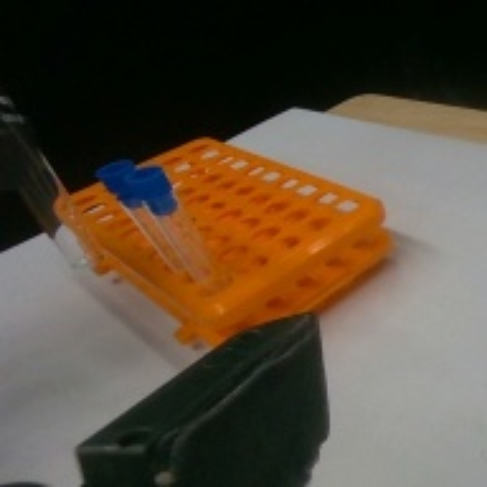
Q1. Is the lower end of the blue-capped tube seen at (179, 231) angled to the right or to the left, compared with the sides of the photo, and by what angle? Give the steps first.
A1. Ends: lower (216, 290); upper (139, 167)
Result: 32 deg to the right

